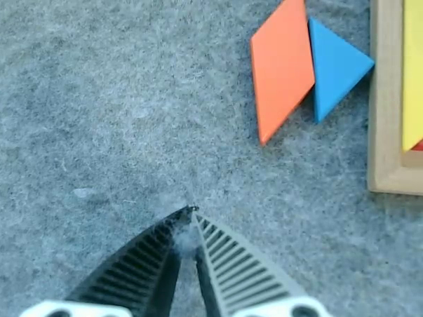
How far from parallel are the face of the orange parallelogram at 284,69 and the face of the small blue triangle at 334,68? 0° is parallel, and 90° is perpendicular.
1 degree
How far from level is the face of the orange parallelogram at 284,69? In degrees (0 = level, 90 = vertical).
1 degree
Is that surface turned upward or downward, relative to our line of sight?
Up
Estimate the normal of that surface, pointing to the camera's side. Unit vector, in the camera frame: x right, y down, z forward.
[-0.14, -0.20, -0.97]
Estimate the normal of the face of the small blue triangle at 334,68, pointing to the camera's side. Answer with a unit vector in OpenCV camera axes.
[-0.13, -0.19, -0.97]
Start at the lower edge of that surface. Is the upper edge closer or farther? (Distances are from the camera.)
Farther
